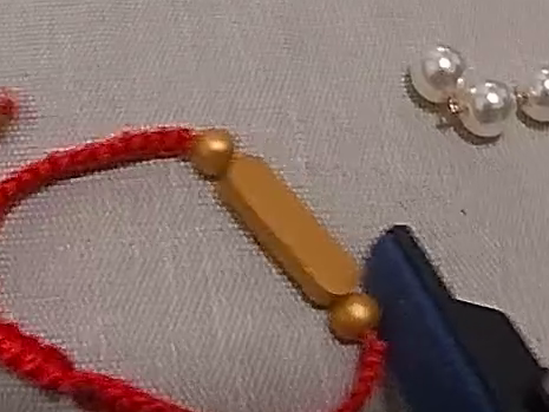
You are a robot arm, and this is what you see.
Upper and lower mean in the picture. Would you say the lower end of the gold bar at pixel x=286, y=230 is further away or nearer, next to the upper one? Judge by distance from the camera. Nearer
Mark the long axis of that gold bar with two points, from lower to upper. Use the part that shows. x=346, y=298 and x=226, y=163
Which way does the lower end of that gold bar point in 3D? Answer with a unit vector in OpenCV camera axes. x=0.65, y=0.73, z=-0.22
